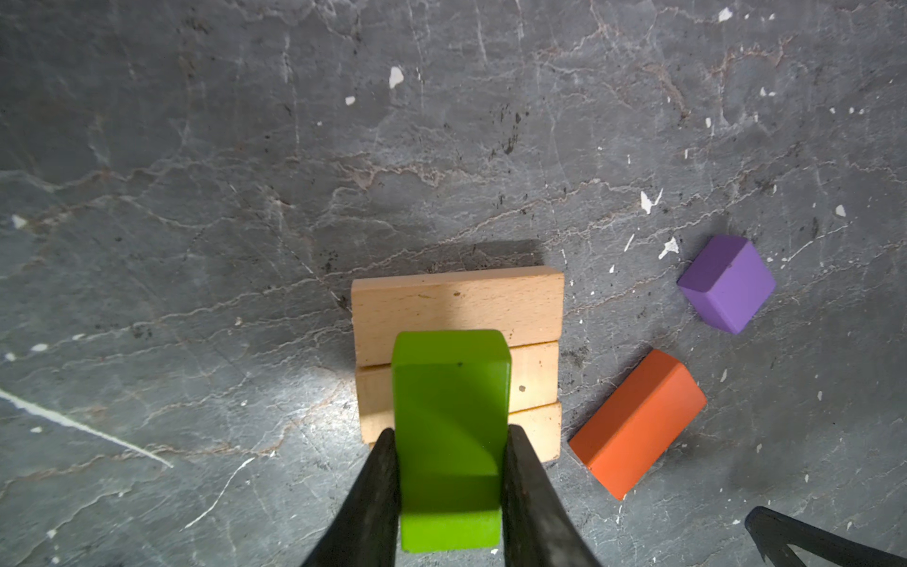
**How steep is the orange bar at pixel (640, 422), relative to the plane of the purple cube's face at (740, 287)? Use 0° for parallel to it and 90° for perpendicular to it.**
0°.

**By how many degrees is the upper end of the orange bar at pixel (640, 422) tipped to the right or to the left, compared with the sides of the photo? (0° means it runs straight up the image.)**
40° right.

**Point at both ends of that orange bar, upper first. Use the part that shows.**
(686, 367) and (595, 477)

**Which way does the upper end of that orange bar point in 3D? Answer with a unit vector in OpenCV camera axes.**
x=0.68, y=-0.73, z=0.00

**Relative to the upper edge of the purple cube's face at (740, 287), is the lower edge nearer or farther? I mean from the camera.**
Farther.

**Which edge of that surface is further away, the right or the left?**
Right.

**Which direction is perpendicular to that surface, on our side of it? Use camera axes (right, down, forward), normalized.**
x=0.24, y=0.23, z=-0.94

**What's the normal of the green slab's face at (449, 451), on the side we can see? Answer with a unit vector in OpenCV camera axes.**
x=0.05, y=0.31, z=-0.95

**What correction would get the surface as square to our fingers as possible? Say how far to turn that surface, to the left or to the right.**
Turn it 2° left.

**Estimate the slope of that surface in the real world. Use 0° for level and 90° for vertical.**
12°.

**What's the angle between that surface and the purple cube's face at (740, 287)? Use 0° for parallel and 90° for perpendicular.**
12°.

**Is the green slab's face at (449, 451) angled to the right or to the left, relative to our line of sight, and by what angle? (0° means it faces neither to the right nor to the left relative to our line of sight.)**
3° right.

